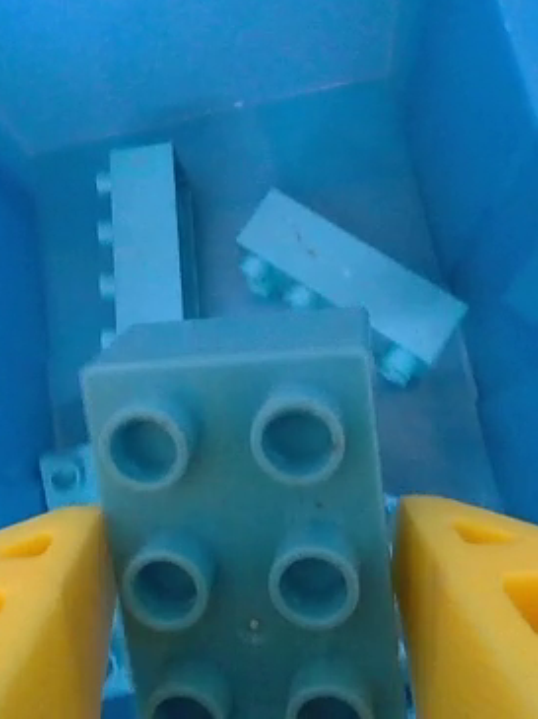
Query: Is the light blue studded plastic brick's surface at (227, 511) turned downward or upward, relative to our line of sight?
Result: Down
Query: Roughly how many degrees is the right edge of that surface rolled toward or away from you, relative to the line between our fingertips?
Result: Toward by 4 deg
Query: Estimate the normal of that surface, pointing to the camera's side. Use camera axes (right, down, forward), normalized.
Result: x=-0.05, y=0.30, z=-0.95
